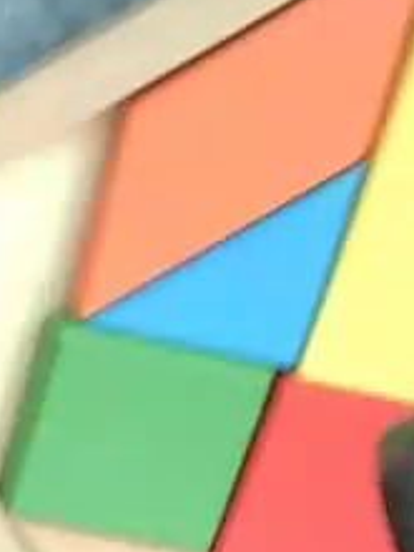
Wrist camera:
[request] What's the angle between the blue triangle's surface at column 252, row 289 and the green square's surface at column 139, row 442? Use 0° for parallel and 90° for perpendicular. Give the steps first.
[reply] Normal (right, down, forward): x=0.28, y=0.28, z=-0.92
Other normal: x=0.29, y=0.31, z=-0.91
Result: 2°.
